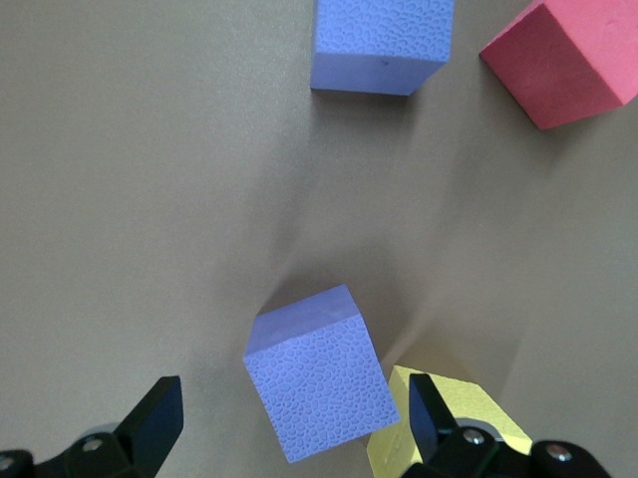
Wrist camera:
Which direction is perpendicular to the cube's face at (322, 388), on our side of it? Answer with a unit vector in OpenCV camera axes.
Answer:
x=0.02, y=0.12, z=-0.99
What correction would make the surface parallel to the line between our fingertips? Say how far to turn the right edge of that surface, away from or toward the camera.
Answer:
Turn it 1° toward the camera
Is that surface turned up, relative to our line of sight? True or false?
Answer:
False
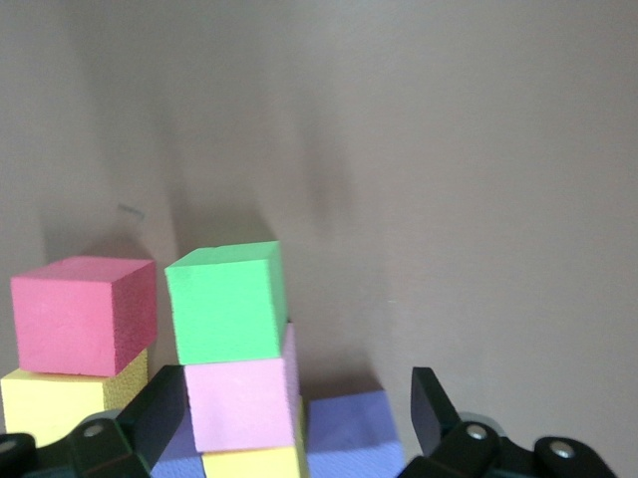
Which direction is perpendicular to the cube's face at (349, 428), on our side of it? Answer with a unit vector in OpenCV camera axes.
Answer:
x=-0.15, y=-0.97, z=-0.17
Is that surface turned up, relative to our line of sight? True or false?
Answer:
True
